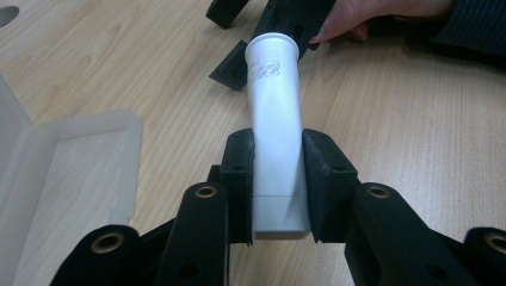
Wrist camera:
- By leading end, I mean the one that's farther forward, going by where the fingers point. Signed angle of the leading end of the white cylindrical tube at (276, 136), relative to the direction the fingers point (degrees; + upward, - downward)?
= 47
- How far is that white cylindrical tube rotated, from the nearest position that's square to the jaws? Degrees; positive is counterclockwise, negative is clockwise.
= 2
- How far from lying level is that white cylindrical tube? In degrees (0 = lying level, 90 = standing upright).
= 6°.
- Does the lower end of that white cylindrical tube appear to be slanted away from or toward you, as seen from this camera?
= Toward.
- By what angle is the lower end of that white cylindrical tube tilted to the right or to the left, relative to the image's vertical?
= 4° right.
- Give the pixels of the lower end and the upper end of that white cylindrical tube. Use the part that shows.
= (283, 238) and (269, 33)
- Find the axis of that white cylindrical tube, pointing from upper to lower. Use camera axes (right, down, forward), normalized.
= x=0.02, y=0.90, z=-0.43
